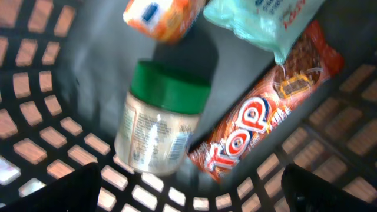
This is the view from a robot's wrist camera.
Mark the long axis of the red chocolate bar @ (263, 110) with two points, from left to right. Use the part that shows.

(201, 170) and (339, 35)

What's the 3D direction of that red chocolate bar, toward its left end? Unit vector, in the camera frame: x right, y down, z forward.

(-0.64, 0.72, 0.26)

